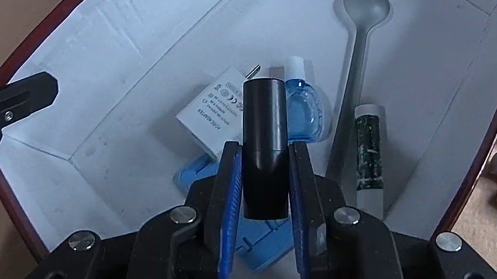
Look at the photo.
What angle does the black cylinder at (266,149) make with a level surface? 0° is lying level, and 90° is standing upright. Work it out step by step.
Ends: upper (265,78); lower (266,219)
Axis, lower to upper (right, down, forward): [0.01, -1.00, 0.06]
Up: [-0.10, -0.24, -0.97]
Result: 10°
